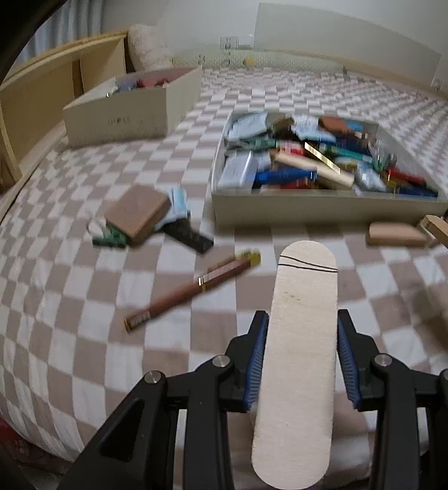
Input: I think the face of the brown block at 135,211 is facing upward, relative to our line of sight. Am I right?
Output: Yes
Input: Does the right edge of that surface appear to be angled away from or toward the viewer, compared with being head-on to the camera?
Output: Toward the viewer
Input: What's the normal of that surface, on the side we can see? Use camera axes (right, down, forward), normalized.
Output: [-0.17, -0.56, -0.81]
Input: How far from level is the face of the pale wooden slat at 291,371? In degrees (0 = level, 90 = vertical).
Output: 7°
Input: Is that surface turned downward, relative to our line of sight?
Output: No
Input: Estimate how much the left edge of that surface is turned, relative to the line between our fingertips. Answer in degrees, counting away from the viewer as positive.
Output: -2
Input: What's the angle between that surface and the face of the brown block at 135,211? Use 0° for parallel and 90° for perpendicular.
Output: 9°
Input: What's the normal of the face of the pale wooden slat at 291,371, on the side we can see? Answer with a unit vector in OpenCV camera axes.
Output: [-0.20, -0.67, -0.72]
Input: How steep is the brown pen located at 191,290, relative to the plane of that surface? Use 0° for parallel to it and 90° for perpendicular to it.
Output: 7°
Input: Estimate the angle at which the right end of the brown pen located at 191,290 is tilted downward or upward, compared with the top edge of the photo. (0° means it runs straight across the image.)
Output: Upward by 28°
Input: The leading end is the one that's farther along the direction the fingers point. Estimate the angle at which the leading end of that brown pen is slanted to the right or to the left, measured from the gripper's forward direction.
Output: To the right by 50°
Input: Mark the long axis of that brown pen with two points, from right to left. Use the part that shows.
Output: 260,254 and 124,327
